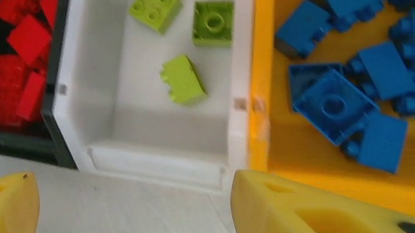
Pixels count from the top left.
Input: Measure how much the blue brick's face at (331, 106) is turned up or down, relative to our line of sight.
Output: 1° down
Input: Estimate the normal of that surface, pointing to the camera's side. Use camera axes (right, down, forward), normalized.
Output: (-0.11, 0.06, -0.99)
